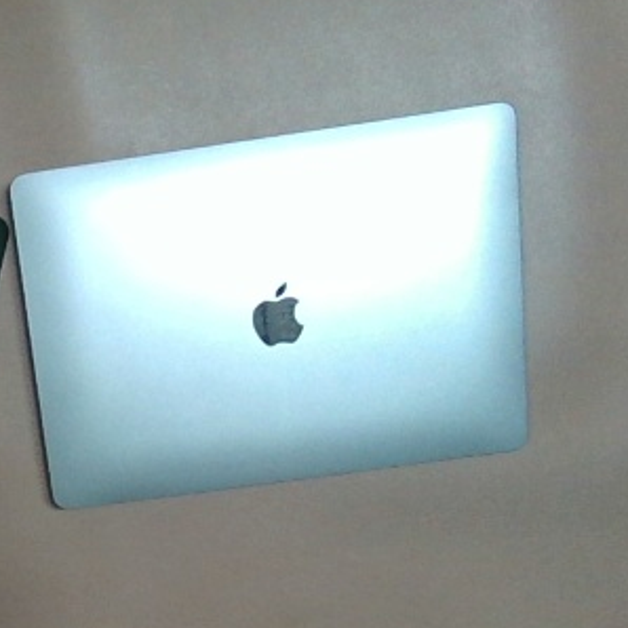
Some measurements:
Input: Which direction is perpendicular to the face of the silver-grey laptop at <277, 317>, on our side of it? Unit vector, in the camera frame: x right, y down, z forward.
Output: (0.31, 0.02, -0.95)
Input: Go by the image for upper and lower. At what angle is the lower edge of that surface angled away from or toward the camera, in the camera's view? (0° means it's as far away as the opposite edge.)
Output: Away by 1 degree.
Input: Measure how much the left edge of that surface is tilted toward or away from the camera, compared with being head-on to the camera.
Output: Toward by 16 degrees.
